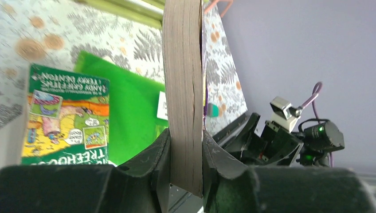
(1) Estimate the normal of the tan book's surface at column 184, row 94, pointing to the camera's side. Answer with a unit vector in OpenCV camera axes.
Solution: x=-0.25, y=0.13, z=-0.96
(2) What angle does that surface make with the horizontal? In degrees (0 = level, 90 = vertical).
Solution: 64 deg
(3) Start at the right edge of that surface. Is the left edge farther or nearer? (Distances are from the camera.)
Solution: farther
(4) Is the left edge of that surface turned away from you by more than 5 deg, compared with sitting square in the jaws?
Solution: yes
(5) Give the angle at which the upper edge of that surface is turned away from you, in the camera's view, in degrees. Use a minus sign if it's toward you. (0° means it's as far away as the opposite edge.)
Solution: -5
